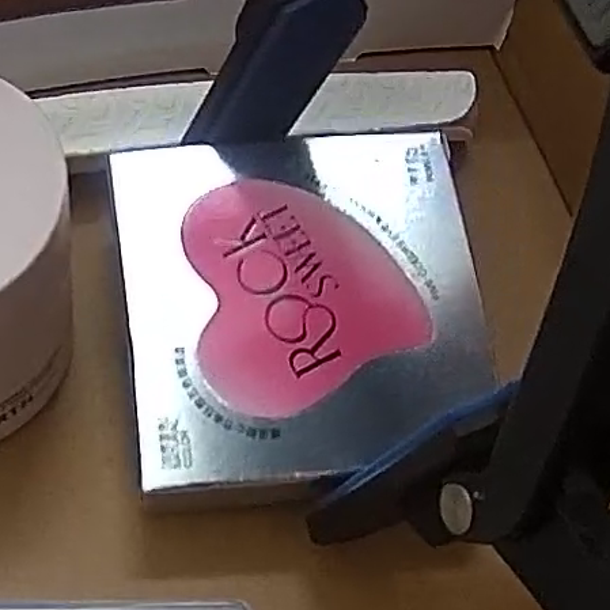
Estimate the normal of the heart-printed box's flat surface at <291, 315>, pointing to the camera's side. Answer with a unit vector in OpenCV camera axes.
x=0.15, y=-0.40, z=-0.90
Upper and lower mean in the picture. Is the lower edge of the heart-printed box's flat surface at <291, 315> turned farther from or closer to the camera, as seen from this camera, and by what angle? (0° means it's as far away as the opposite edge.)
23° closer to the camera
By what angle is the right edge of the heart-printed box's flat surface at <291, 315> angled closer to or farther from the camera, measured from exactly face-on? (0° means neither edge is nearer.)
8° farther from the camera
